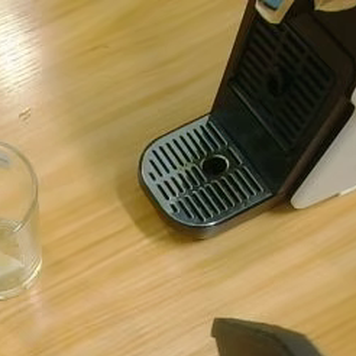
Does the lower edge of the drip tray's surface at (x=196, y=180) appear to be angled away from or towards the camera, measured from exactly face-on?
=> Towards.
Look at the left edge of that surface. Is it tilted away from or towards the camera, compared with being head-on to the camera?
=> Towards.
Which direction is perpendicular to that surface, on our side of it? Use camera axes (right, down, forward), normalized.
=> x=0.17, y=-0.57, z=-0.80
